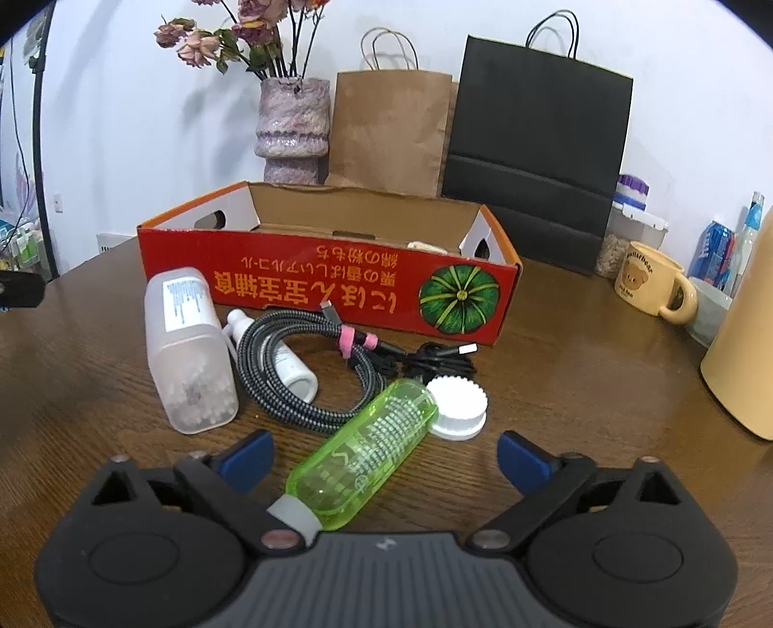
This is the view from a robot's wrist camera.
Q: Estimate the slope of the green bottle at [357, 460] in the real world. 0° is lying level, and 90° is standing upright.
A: 4 degrees
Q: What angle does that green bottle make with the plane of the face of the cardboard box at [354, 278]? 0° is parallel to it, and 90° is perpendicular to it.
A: 61 degrees
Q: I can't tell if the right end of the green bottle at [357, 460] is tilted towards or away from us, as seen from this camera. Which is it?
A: Away
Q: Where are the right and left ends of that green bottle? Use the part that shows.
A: [427, 388] and [285, 528]
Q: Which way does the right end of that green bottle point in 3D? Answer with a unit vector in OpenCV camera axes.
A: x=0.59, y=-0.41, z=0.69
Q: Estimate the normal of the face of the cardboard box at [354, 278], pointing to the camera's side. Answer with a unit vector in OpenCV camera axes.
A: x=-0.13, y=0.52, z=-0.85
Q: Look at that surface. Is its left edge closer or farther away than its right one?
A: Farther away
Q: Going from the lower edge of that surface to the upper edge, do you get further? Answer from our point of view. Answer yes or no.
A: No
